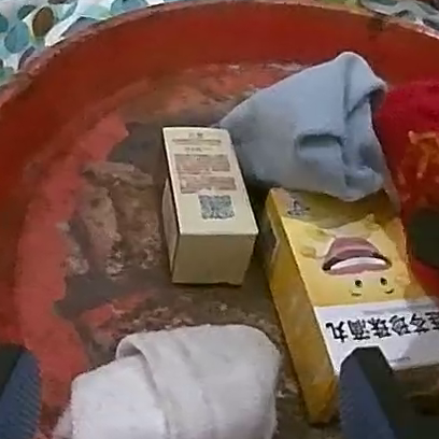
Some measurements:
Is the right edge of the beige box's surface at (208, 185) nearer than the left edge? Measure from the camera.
No
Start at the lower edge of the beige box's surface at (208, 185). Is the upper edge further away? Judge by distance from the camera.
Yes
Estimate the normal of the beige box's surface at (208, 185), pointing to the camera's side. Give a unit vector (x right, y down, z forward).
[0.14, -0.70, -0.70]
